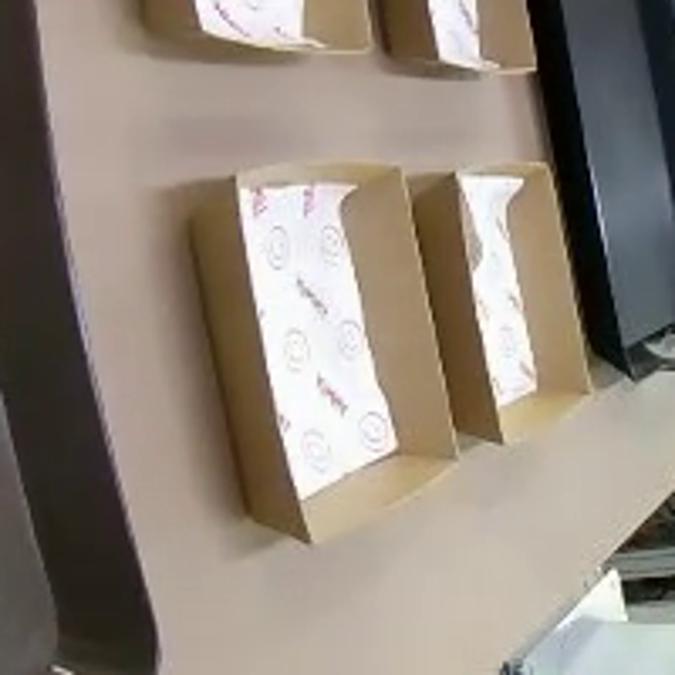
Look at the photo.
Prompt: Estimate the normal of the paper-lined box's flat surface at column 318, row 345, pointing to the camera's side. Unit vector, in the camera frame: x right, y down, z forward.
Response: x=0.82, y=-0.14, z=-0.56

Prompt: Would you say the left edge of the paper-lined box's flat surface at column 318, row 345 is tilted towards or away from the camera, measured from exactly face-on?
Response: Towards the camera

